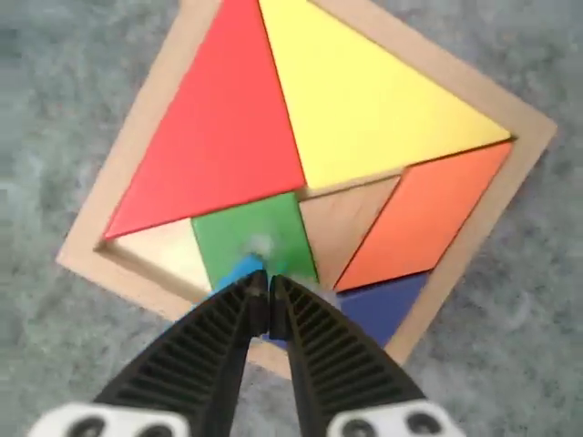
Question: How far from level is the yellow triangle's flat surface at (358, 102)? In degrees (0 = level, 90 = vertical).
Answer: 1°

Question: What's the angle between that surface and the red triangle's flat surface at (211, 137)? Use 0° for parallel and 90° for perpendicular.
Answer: 0°

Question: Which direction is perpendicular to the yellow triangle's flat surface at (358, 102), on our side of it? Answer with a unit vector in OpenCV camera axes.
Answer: [0.02, 0.17, -0.98]

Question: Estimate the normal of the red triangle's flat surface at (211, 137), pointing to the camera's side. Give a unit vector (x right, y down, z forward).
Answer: [0.01, 0.17, -0.98]

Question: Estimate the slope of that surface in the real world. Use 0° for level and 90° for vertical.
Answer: 1°

